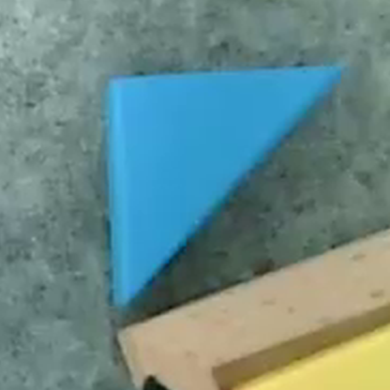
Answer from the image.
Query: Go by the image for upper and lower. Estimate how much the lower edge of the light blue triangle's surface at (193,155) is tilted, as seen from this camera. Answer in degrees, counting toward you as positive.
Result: 8
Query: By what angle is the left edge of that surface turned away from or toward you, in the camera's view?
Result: Toward by 9 deg
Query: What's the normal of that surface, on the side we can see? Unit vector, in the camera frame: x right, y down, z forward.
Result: (0.16, -0.09, -0.98)
